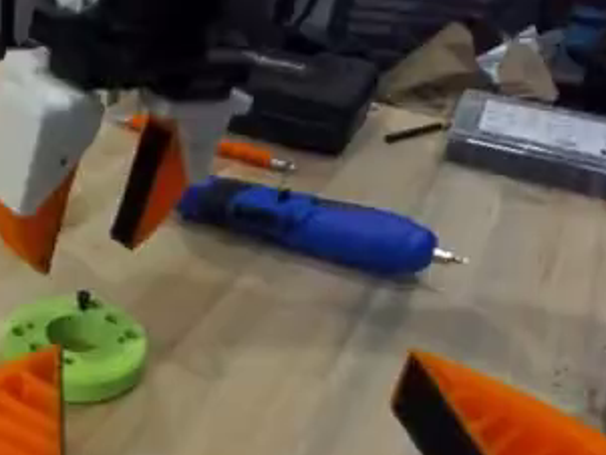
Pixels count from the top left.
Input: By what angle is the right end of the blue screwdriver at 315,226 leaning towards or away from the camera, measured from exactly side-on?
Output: towards by 7 degrees
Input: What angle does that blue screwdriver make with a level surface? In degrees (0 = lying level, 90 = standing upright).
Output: 2 degrees
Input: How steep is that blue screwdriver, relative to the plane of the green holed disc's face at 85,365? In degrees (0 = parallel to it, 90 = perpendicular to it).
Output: 2 degrees
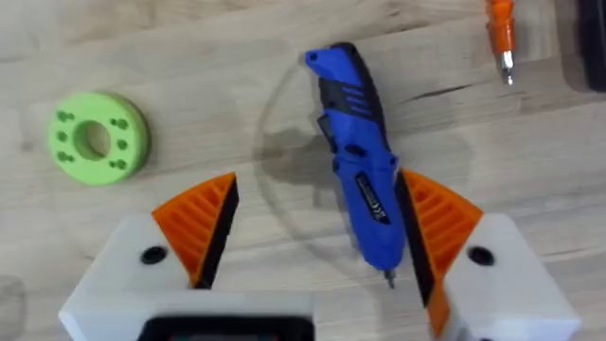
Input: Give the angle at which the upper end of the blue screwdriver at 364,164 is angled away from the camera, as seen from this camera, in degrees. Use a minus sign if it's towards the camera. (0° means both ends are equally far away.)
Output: -9
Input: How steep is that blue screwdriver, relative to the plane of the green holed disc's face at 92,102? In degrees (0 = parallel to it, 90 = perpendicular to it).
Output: 3 degrees
